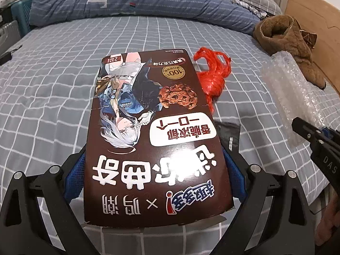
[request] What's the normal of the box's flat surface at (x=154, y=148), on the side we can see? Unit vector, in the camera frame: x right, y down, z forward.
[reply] [0.06, -0.43, -0.90]
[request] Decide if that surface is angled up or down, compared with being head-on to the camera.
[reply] Up.
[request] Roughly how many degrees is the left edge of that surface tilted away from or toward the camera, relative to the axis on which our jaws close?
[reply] Away from the camera by 3 deg.
